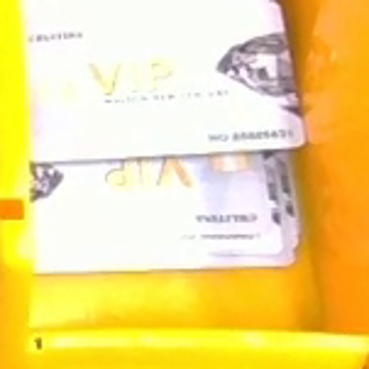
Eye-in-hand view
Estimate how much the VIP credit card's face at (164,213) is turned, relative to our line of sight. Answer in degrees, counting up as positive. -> 7
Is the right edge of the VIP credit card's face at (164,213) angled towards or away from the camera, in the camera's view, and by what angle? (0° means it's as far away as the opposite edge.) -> Away by 16°
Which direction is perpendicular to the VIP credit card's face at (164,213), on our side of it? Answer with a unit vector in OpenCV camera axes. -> x=0.28, y=-0.14, z=-0.95
